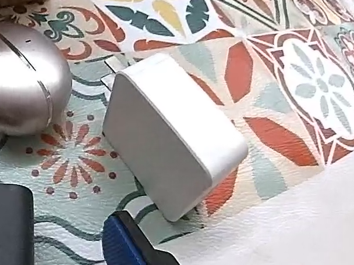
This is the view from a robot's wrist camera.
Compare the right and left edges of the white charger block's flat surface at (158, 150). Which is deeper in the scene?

Left.

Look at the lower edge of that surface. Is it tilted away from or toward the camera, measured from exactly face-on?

Away.

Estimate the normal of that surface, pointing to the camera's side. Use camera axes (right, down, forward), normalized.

x=-0.68, y=0.45, z=-0.59

